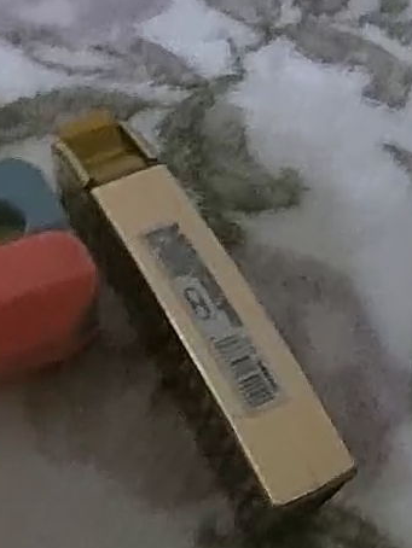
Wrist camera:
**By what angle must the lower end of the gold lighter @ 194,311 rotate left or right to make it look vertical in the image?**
turn it left by 31 degrees

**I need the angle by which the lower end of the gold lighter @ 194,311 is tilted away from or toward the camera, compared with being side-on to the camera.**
toward the camera by 25 degrees

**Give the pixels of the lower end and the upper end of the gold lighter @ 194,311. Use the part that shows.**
305,509 and 69,123

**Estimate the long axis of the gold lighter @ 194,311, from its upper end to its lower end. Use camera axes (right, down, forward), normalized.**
(0.49, 0.77, -0.41)

